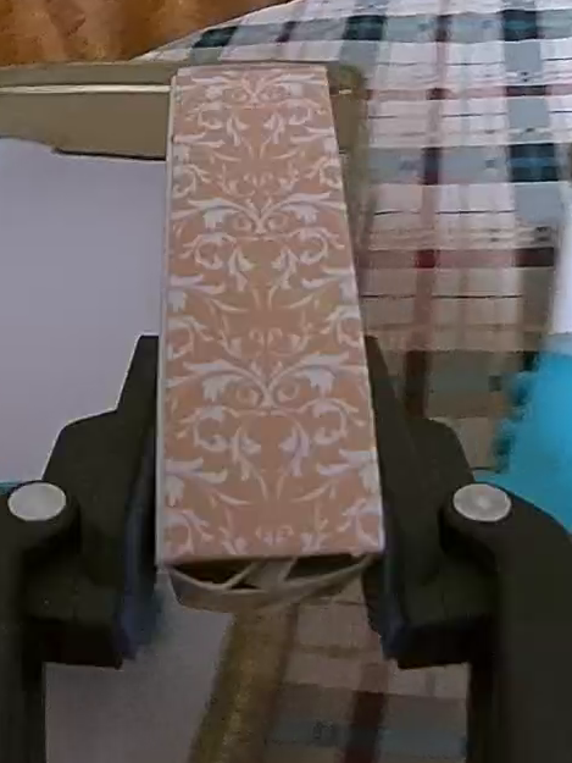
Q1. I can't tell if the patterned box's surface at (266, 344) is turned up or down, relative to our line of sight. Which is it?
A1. up

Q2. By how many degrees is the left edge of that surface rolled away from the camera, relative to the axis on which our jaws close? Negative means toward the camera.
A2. 4

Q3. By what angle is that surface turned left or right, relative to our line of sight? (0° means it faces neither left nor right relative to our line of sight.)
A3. 3° left

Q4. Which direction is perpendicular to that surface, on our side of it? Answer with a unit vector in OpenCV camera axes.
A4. (-0.02, -0.41, -0.91)

